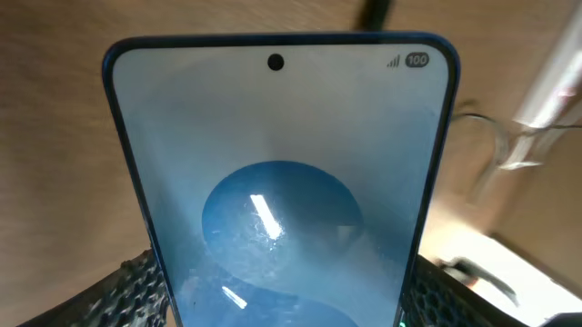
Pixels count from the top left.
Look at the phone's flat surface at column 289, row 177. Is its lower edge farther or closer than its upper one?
farther

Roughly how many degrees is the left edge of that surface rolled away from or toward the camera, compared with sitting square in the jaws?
1 degree away from the camera

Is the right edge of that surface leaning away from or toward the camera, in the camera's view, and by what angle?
2 degrees toward the camera

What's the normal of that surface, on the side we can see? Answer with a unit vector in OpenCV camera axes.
(-0.02, 0.43, -0.90)

